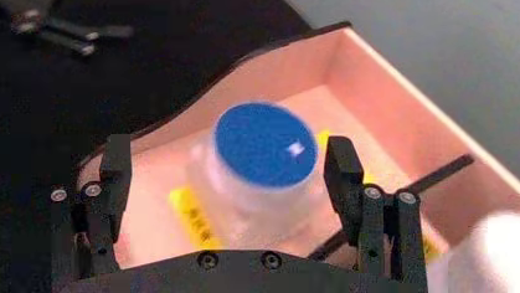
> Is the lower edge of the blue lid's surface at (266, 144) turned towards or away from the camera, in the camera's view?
Towards.
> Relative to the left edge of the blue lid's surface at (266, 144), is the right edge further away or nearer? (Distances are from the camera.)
Further away.
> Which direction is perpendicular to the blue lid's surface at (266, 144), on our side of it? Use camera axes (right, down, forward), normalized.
(0.16, -0.61, -0.78)
